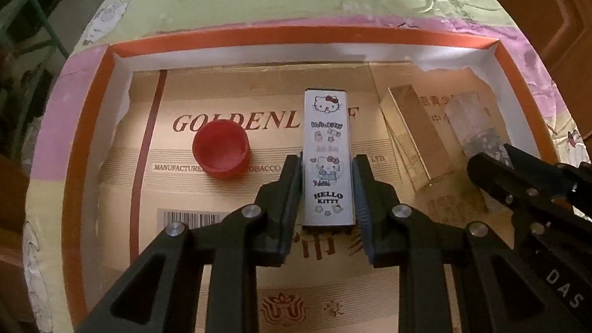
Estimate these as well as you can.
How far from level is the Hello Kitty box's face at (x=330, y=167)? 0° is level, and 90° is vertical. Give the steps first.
Normal (right, down, forward): [0.02, -0.38, -0.92]
Up: [0.01, -0.33, -0.94]
Result: 3°
